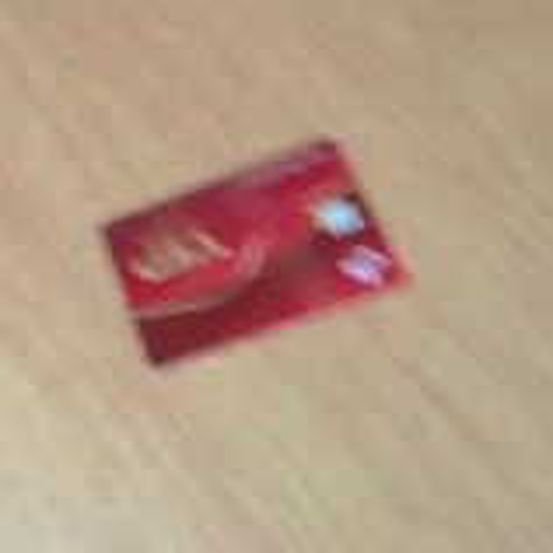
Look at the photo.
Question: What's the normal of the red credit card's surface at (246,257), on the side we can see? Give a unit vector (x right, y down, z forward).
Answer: [-0.23, -0.25, -0.94]

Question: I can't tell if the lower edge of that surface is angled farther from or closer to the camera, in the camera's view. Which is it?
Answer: Closer.

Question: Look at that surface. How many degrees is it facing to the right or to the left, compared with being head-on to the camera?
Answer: Left by 14 degrees.

